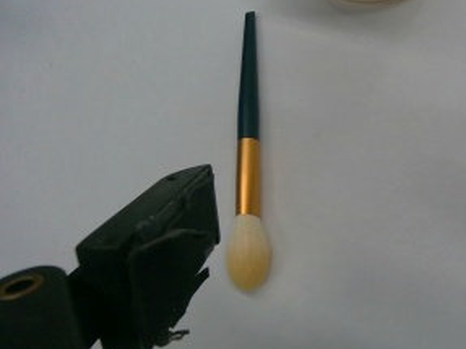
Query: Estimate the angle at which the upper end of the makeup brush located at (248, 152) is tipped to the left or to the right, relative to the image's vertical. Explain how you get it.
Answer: Ends: upper (249, 11); lower (248, 290)
Result: 0 deg
